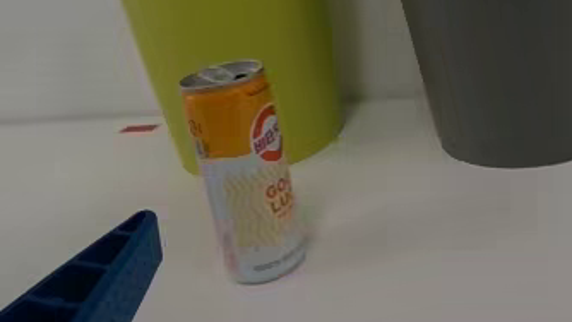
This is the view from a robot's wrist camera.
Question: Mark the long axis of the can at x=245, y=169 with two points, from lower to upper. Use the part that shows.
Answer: x=273, y=279 and x=219, y=64

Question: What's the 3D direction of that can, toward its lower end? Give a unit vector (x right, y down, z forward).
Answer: [0.23, 0.91, 0.36]

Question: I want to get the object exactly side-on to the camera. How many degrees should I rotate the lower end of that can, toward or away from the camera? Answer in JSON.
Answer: {"turn": "toward", "degrees": 21}

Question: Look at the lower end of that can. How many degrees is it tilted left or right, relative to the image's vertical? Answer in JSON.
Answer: {"direction": "right", "degrees": 14}

